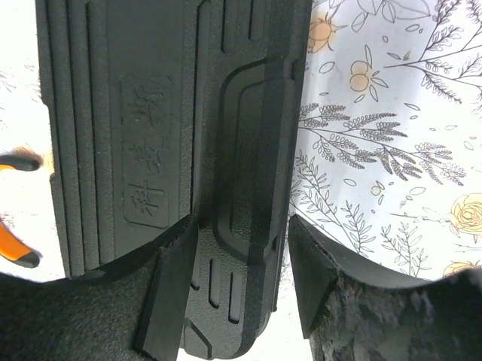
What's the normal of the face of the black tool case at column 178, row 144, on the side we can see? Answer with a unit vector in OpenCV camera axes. x=-0.30, y=0.22, z=-0.93
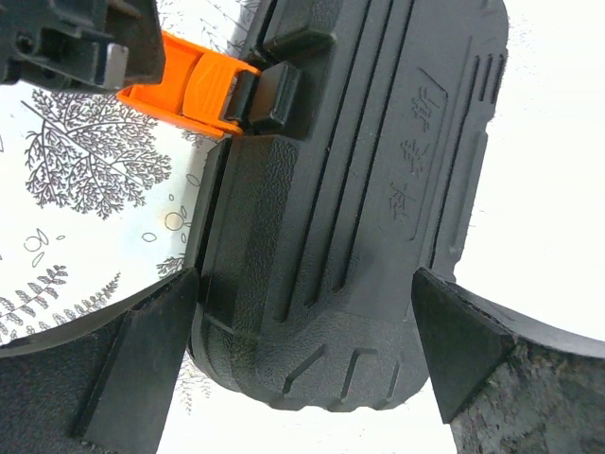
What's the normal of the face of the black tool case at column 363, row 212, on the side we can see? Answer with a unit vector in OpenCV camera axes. x=0.57, y=0.06, z=-0.82
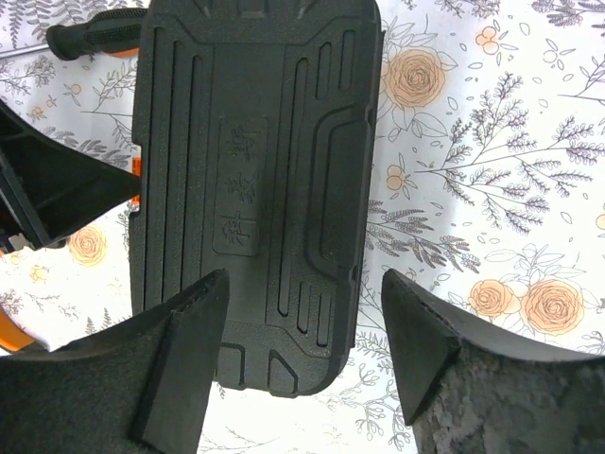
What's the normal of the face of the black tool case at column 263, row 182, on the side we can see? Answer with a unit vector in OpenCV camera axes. x=-0.18, y=0.07, z=-0.98
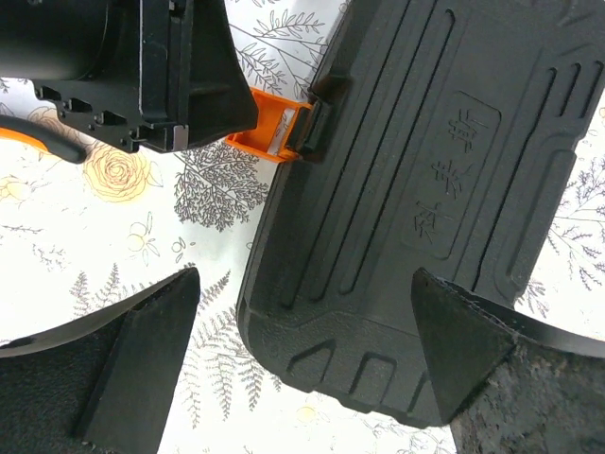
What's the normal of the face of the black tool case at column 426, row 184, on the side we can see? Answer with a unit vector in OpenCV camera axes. x=0.17, y=0.03, z=-0.99
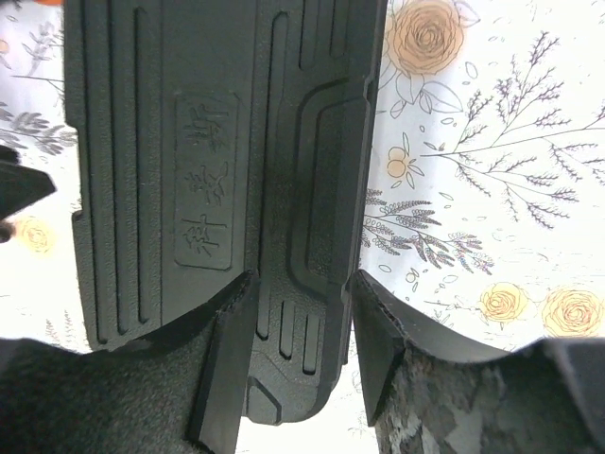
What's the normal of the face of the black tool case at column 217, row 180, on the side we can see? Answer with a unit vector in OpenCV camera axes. x=-0.16, y=0.19, z=-0.97
